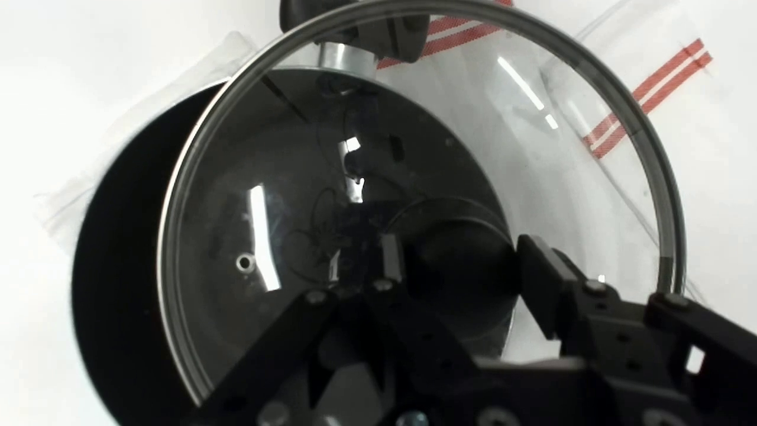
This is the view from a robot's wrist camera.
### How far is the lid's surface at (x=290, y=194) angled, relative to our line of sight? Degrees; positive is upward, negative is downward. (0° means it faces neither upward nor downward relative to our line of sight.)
3

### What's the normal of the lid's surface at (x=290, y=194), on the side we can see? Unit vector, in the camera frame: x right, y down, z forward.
(0.10, 0.00, -1.00)

